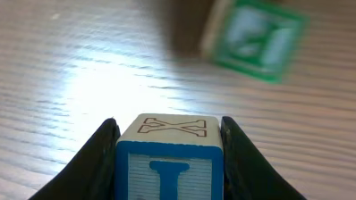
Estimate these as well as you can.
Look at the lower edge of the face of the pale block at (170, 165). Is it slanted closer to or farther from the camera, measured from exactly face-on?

farther

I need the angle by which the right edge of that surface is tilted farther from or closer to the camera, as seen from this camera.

closer by 5°

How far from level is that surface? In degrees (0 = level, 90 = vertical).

7°

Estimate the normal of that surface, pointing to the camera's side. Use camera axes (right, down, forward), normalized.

x=-0.05, y=0.28, z=-0.96

